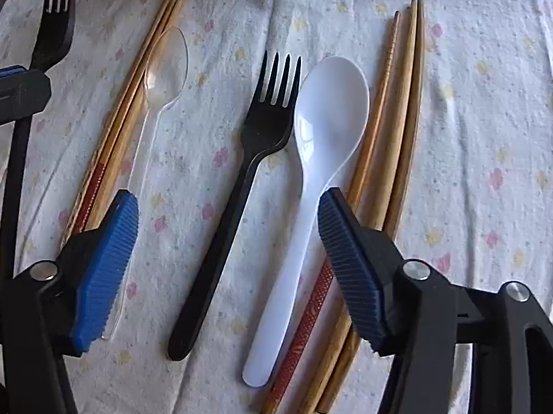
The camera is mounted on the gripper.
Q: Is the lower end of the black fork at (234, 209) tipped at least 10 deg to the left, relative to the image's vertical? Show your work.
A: Ends: lower (173, 359); upper (291, 55)
Result: Yes.
